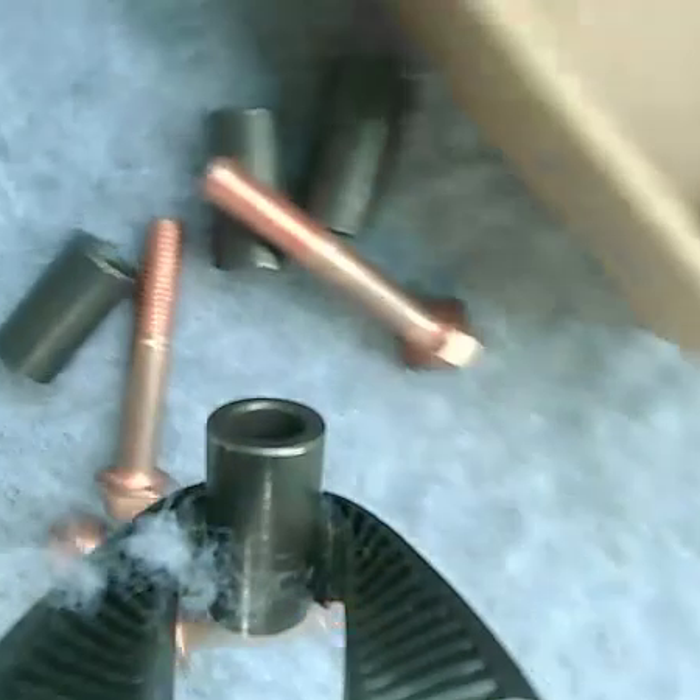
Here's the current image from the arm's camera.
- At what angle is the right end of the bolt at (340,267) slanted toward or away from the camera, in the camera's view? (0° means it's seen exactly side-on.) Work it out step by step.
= Ends: right (473,360); left (205,171)
Axis, left to right (right, down, forward): (0.76, 0.50, 0.42)
Result: away from the camera by 21°
